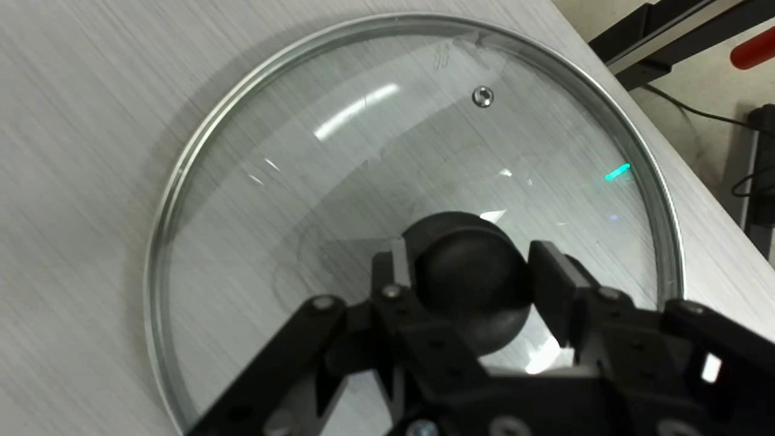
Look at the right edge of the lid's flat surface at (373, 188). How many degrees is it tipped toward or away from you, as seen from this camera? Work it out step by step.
Normal (right, down, forward): x=0.12, y=-0.08, z=-0.99
Result: 5° away.
